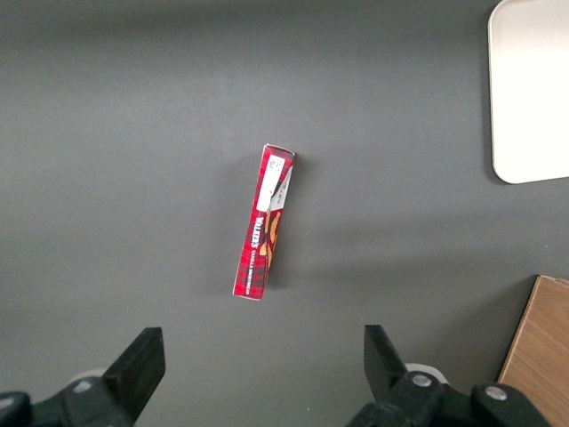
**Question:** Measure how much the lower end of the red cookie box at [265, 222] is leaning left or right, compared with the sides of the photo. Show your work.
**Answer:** Ends: lower [248, 299]; upper [281, 147]
Result: 12° left

